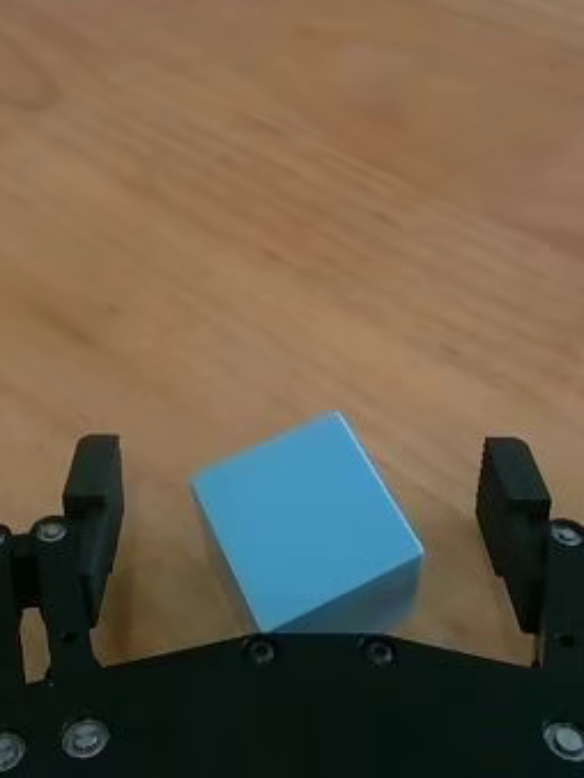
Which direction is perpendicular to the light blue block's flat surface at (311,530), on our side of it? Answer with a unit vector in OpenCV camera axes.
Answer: (-0.04, -0.51, -0.86)
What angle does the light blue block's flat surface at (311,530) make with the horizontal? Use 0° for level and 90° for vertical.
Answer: 2 degrees
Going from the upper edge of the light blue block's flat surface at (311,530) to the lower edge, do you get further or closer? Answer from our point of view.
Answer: closer
